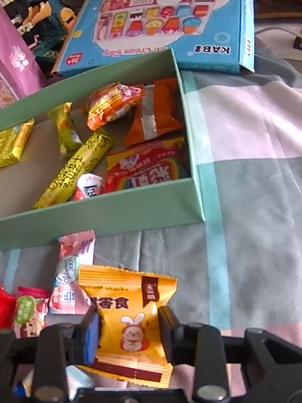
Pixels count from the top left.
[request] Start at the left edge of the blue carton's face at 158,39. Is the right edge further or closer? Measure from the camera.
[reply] closer
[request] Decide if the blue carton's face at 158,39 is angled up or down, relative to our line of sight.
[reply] up
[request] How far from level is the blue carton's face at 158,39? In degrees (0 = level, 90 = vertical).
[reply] 24°
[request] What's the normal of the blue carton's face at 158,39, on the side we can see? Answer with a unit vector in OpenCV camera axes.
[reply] (-0.32, -0.17, -0.93)
